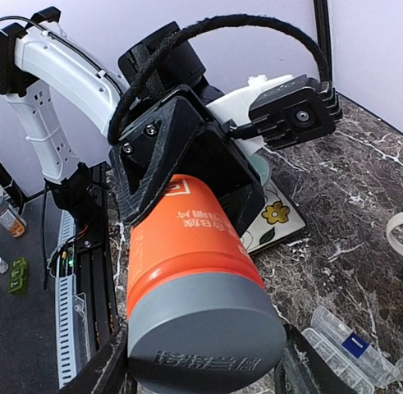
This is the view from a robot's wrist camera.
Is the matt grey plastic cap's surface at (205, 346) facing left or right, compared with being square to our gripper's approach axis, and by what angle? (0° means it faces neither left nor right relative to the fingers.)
right by 10 deg
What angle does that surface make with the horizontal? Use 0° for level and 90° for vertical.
68 deg
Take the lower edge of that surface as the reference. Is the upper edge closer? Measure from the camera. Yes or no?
yes
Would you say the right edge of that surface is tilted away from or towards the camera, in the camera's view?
away
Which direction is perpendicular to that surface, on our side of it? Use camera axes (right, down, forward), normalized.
x=0.15, y=0.33, z=-0.93
